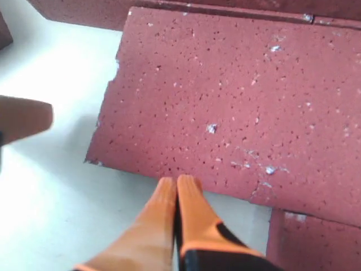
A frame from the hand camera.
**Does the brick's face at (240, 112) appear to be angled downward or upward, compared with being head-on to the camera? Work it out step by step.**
Normal (right, down, forward): (-0.16, -0.20, -0.97)
Result: Up.

